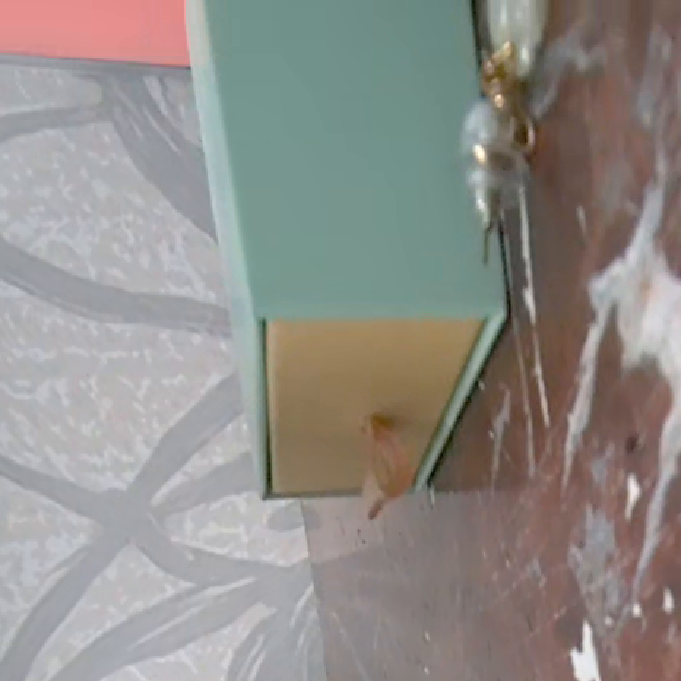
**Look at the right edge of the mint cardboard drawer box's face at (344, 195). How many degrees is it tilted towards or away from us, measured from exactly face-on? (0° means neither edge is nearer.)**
Away from us by 7 deg

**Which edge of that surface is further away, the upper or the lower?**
The upper edge

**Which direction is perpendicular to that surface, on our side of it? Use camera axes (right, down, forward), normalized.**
x=0.09, y=-0.34, z=-0.94

